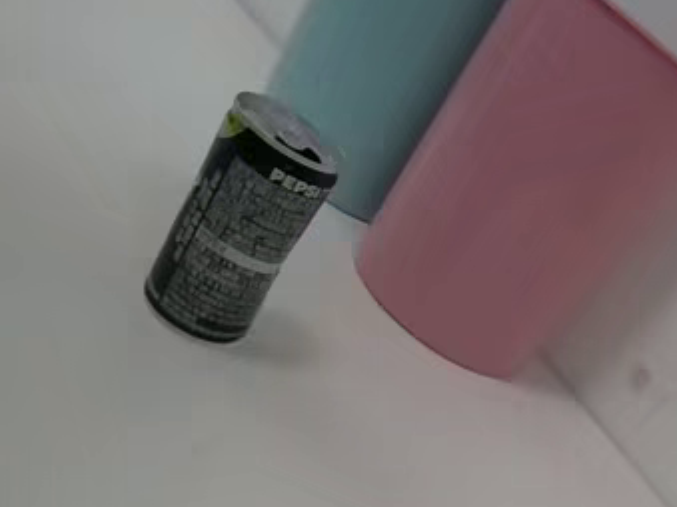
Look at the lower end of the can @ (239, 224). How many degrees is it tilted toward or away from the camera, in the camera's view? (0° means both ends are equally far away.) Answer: away by 22°
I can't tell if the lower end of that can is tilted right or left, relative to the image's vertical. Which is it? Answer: left
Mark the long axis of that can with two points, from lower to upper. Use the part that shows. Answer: (183, 330) and (298, 114)
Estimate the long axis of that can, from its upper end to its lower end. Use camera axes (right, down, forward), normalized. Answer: x=-0.50, y=0.79, z=0.34
